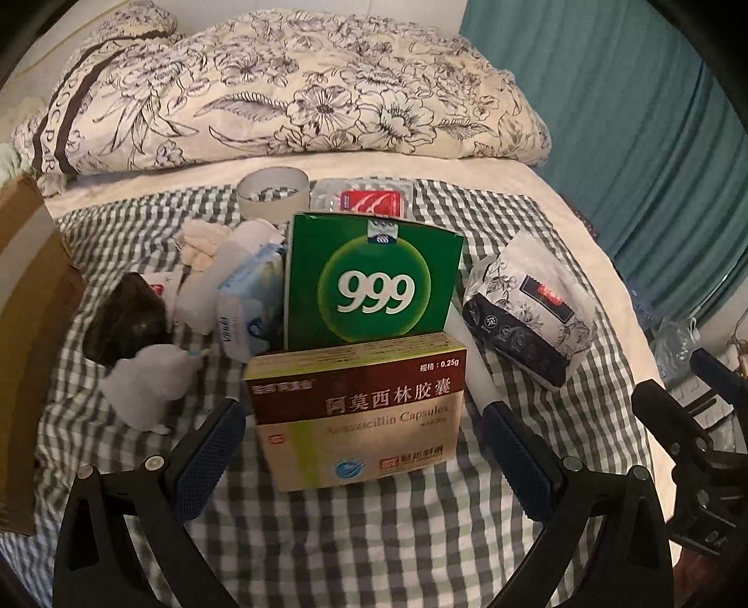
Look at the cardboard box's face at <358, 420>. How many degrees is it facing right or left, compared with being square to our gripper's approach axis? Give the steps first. Normal (right, down, forward): (0.24, 0.17, -0.96)
Fingers: (-0.05, -0.21, 0.98)
Result: 11 degrees right
